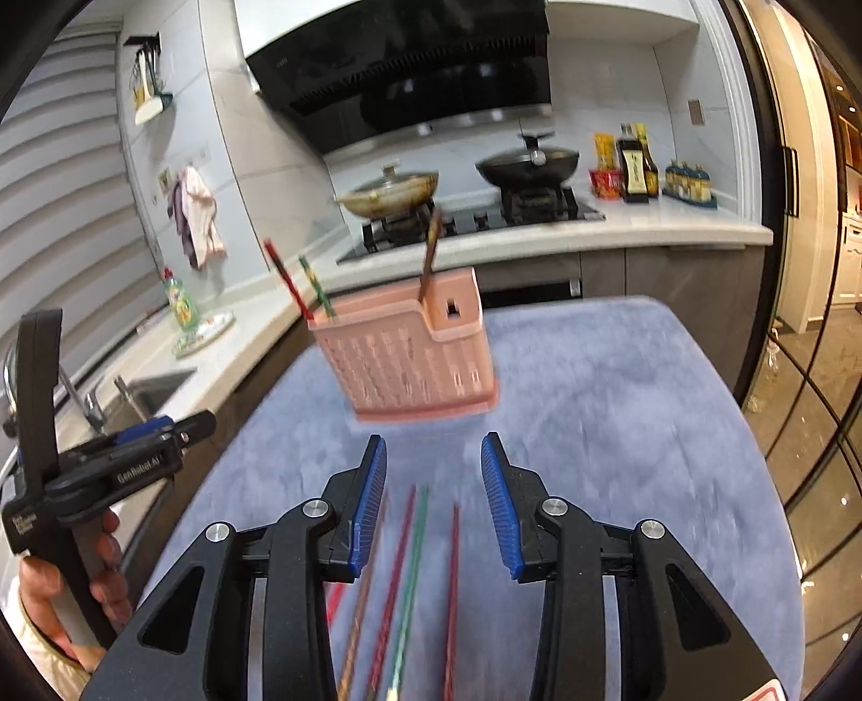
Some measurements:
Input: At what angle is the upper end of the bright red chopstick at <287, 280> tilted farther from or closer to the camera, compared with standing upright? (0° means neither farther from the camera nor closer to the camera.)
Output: 0 degrees
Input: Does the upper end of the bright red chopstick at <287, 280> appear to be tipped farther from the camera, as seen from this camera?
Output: nope
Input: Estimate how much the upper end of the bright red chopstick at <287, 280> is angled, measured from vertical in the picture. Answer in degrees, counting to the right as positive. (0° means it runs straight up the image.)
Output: -30
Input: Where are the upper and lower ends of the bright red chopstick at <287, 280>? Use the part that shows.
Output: <265, 240> and <311, 320>
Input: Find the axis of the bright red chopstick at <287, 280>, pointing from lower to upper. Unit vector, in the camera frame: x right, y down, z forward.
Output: x=-0.35, y=-0.77, z=-0.54
